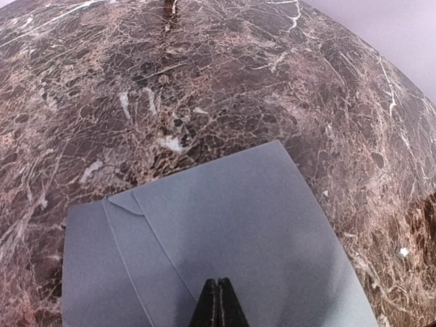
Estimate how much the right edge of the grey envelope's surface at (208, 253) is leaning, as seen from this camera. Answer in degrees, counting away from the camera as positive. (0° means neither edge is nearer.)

11

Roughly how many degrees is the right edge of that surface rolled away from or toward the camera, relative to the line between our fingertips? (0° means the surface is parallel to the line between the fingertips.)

Away from the camera by 13 deg.

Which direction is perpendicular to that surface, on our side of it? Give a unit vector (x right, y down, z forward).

x=0.23, y=-0.48, z=-0.85

